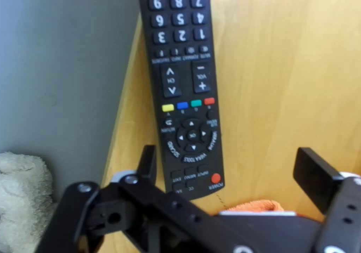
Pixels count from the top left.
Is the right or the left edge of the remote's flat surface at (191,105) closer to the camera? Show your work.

Normal (right, down, forward): [0.32, 0.20, -0.93]
Result: Left.

